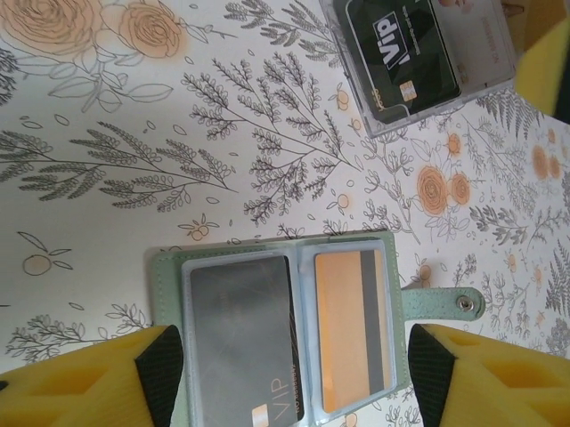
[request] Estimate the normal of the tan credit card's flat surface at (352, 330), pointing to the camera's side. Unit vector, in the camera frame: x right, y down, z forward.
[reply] x=0.55, y=-0.10, z=-0.83
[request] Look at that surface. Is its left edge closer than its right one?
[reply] Yes.
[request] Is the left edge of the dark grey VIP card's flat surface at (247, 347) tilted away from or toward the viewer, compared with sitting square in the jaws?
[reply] Toward.
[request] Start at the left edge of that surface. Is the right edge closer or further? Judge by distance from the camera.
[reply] Further.
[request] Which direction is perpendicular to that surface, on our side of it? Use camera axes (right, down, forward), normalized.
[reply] x=0.56, y=-0.10, z=-0.83
